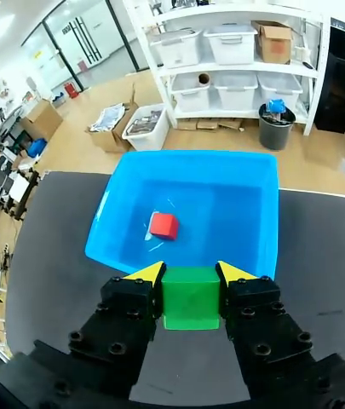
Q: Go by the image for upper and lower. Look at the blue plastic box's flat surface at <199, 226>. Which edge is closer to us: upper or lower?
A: The lower edge.
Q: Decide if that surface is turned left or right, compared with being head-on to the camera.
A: Left.
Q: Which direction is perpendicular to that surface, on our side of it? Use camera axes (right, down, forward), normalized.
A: (-0.33, -0.41, -0.85)
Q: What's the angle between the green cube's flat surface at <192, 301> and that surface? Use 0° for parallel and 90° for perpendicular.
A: 21°.
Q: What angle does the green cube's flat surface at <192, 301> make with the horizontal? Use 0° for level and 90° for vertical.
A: 21°.
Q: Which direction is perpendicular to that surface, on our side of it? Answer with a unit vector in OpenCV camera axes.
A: (-0.07, -0.18, -0.98)
